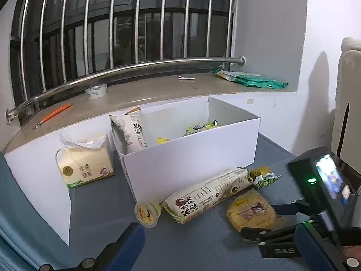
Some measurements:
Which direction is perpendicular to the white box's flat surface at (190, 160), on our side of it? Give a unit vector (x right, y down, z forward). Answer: x=0.43, y=0.36, z=-0.83
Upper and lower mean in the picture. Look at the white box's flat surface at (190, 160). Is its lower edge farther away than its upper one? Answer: yes
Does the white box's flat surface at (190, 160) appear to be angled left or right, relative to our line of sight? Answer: right
